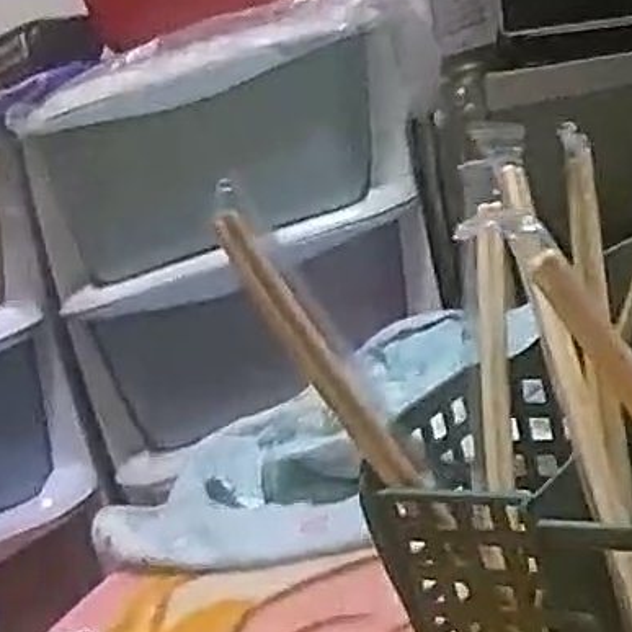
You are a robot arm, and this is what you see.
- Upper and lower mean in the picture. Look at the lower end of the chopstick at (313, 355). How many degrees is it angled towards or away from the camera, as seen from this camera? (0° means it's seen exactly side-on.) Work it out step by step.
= Ends: lower (414, 493); upper (220, 213)
Axis, upper to lower (right, down, forward): (0.59, 0.81, 0.06)
Result: away from the camera by 5°
